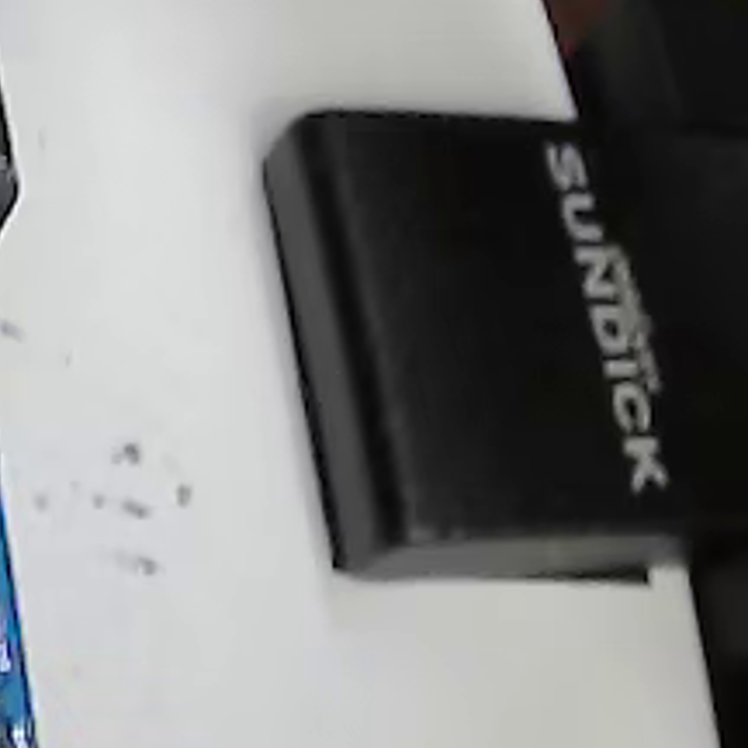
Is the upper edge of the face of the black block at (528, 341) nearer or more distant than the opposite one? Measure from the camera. More distant.
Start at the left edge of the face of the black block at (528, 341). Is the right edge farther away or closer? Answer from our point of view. Farther away.
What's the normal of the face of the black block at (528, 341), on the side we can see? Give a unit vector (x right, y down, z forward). (0.37, -0.38, -0.85)
